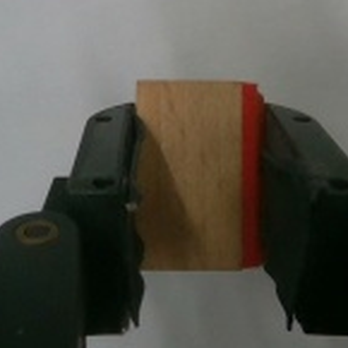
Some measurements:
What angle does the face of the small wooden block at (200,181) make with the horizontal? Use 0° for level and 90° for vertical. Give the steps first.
Normal (right, down, forward): x=-0.04, y=0.07, z=-1.00
Up: x=0.08, y=-0.07, z=-0.99
Result: 10°.
